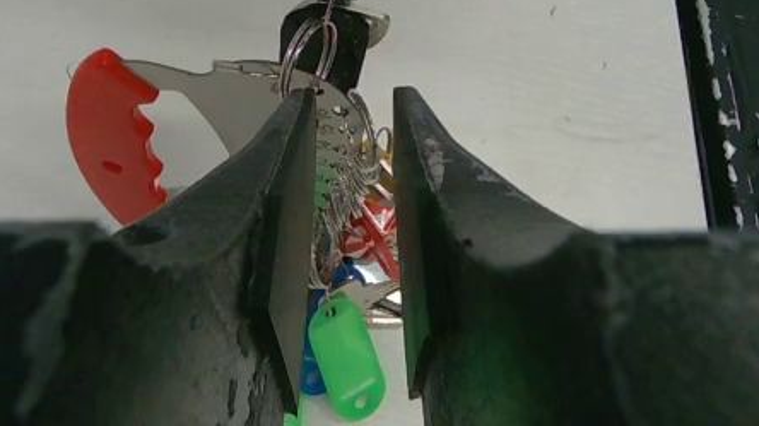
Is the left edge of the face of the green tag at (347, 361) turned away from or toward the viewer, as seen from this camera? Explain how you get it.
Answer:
Normal (right, down, forward): [0.25, -0.02, -0.97]
Result: toward the viewer
